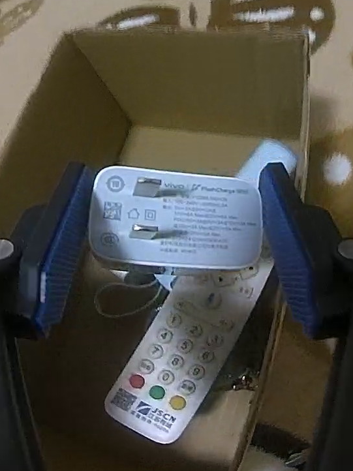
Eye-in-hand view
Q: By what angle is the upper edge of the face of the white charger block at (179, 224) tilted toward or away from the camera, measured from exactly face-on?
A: Toward the camera by 3 deg.
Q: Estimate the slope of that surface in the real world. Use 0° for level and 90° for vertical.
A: 32 deg.
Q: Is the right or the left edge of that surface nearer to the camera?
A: The left edge.
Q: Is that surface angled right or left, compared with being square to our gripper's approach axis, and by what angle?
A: Right by 8 deg.
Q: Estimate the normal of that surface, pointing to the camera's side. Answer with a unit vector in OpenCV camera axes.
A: (0.13, 0.08, -0.99)
